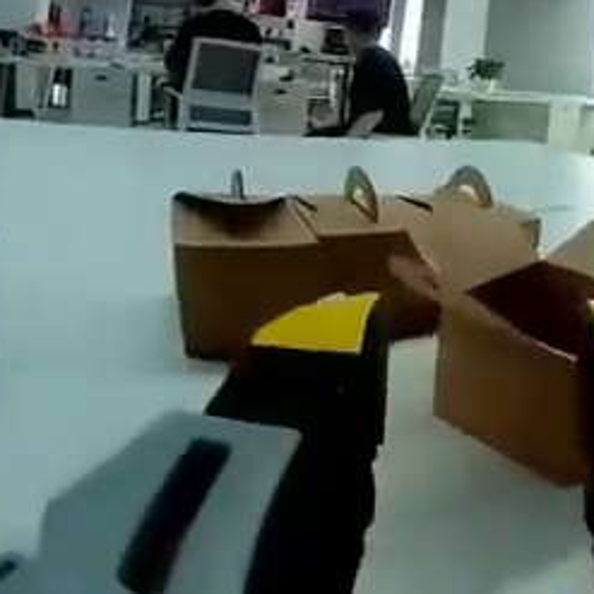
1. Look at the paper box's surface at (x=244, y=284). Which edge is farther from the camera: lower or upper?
Lower.
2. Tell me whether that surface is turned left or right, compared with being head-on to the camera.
Right.
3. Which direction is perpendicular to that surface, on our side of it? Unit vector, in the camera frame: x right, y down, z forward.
x=0.28, y=0.44, z=-0.85
